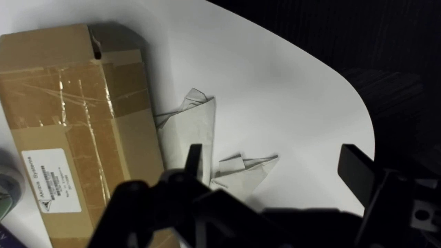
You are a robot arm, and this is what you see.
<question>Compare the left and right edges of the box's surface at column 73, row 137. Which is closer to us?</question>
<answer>The right edge</answer>
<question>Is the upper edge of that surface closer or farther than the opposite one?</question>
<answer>Closer</answer>
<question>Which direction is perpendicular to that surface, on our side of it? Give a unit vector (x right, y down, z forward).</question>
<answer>x=-0.11, y=0.30, z=-0.95</answer>
